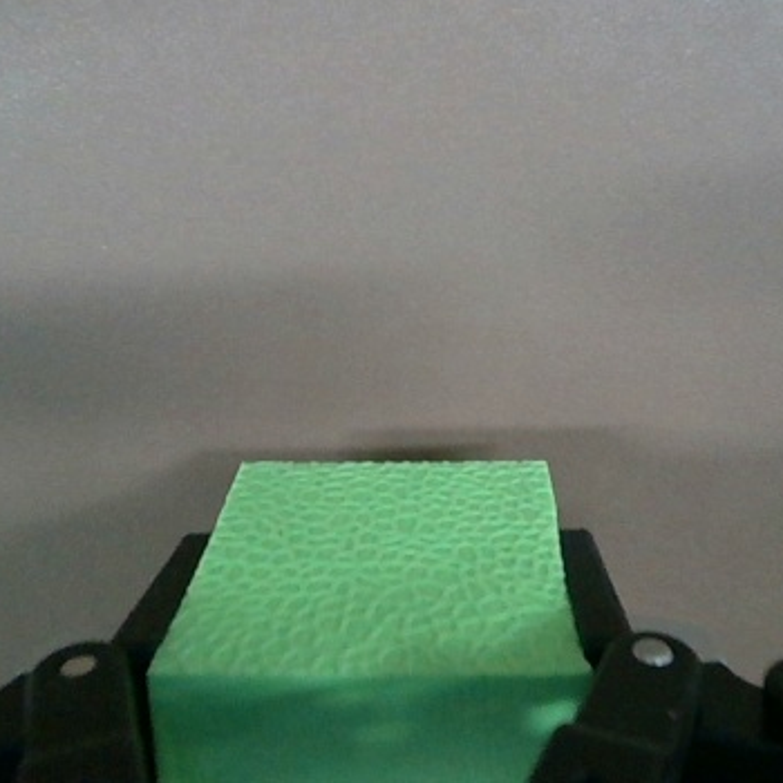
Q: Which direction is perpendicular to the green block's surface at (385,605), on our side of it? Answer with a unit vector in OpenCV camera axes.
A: x=-0.02, y=-0.92, z=-0.39
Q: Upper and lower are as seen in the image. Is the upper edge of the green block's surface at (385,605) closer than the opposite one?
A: No.
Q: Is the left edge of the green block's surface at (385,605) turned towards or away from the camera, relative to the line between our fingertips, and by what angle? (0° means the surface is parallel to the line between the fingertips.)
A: 0 degrees.
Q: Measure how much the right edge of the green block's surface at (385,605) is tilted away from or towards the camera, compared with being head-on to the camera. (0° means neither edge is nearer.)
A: 3 degrees towards.
